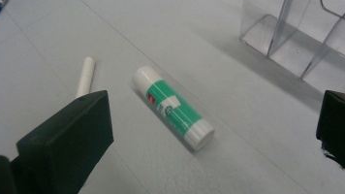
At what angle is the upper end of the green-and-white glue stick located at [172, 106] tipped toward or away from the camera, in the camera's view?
Away by 26 degrees.

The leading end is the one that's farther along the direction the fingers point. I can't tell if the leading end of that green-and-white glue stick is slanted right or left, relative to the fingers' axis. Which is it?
Left.

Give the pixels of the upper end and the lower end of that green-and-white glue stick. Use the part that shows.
[139, 69] and [205, 143]

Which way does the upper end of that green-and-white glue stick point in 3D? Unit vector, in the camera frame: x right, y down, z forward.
x=-0.61, y=-0.66, z=0.44

